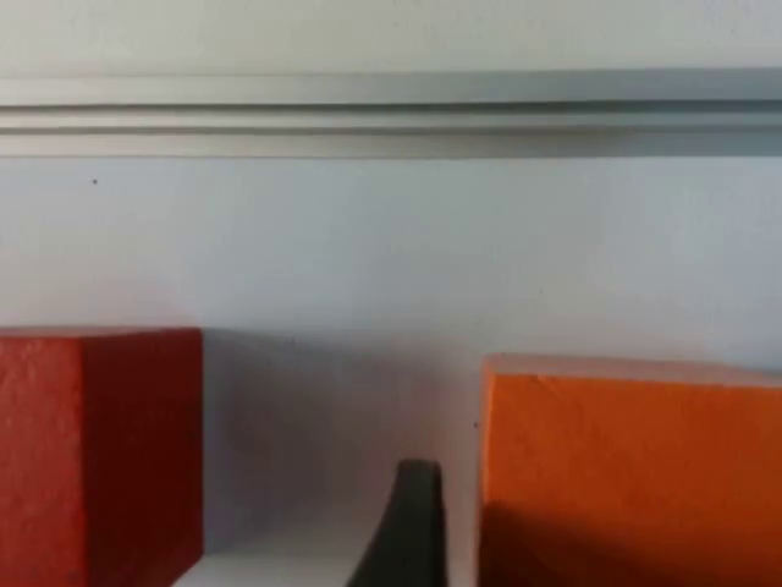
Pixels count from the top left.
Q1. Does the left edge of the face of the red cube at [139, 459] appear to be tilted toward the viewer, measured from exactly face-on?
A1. Yes.

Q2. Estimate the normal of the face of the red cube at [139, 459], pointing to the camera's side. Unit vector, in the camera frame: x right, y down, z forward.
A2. [0.99, -0.02, -0.10]

